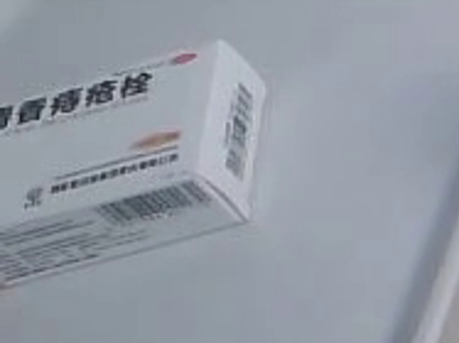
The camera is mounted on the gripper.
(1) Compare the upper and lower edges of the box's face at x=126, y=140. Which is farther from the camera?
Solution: upper
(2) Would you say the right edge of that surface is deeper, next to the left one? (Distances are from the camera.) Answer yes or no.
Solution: no
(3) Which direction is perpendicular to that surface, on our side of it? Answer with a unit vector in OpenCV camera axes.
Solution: [-0.49, -0.55, -0.68]
